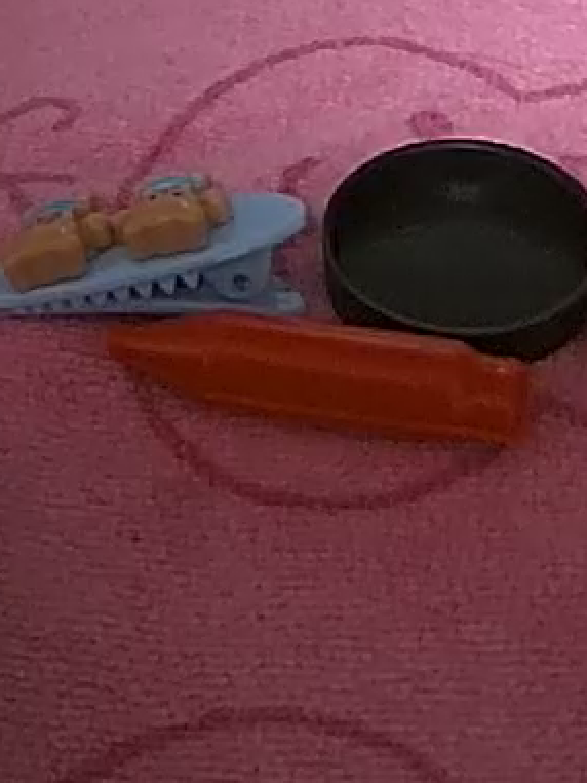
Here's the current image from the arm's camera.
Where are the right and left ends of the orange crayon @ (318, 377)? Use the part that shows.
(532, 408) and (104, 341)
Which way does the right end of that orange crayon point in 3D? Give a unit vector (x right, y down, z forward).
x=0.97, y=0.15, z=-0.21
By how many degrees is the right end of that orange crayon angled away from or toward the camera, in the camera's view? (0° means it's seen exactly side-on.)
toward by 11 deg
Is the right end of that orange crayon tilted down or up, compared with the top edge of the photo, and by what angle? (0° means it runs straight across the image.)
down by 9 deg
